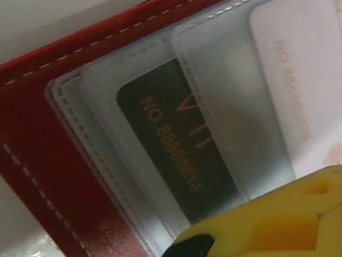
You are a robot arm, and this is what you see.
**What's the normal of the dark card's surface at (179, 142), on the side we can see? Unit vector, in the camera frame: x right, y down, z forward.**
x=0.17, y=0.36, z=-0.92

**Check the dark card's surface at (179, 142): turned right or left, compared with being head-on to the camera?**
Right.

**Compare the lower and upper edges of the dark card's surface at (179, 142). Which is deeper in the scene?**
The lower edge.

